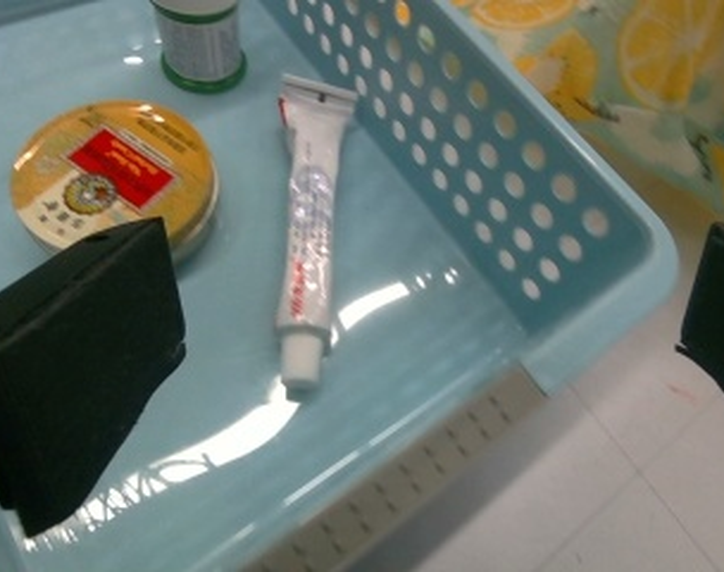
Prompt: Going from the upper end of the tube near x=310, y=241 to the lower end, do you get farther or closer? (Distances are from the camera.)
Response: closer

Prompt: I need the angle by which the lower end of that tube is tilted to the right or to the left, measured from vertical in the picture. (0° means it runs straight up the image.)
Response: 3° left

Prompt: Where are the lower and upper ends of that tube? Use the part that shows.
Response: x=302, y=397 and x=319, y=79

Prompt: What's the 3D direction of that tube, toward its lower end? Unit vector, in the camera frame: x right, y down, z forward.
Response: [0.00, 0.90, -0.43]

